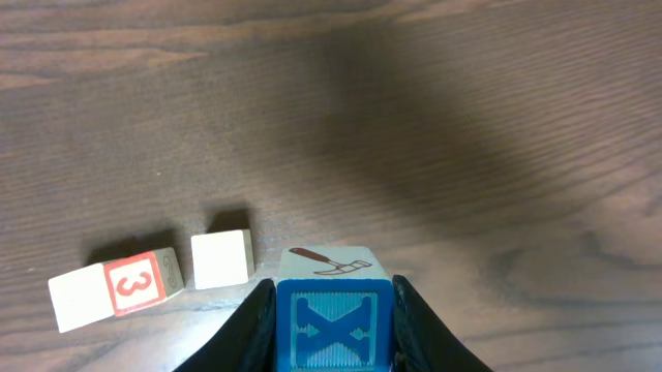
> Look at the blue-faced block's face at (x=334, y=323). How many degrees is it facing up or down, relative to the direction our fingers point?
Up by 29 deg
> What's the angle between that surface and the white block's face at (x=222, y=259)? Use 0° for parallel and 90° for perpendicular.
2 deg
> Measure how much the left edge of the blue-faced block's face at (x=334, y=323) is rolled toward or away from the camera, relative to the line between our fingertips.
Toward by 4 deg
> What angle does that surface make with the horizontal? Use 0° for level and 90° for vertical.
2 deg
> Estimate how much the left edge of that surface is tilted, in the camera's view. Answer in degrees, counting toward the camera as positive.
5
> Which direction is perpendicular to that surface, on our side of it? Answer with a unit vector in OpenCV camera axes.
(0.08, -0.07, -0.99)
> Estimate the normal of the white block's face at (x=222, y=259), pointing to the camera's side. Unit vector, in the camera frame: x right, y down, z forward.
(0.07, -0.11, -0.99)
